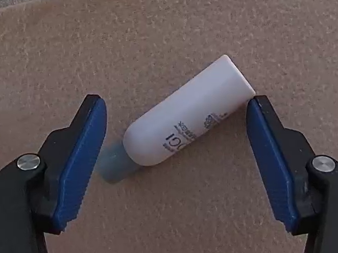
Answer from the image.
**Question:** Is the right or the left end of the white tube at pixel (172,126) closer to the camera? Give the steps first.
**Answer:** Ends: right (242,75); left (99,172)
Axis, left to right (right, down, forward): (0.78, -0.54, -0.32)
Result: Right

